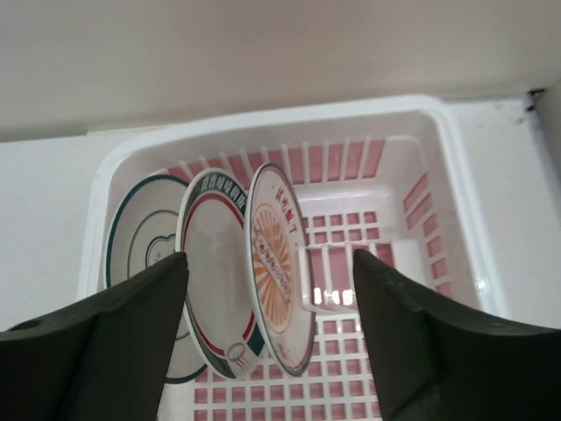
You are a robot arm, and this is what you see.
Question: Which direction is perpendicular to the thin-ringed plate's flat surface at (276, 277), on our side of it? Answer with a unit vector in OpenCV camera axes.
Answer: (0.94, -0.19, -0.28)

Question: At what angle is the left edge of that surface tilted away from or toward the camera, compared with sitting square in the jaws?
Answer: Toward by 71 degrees

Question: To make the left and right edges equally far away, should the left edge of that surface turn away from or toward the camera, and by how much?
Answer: Turn it away from the camera by 71 degrees

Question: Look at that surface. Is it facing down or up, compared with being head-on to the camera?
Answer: Up

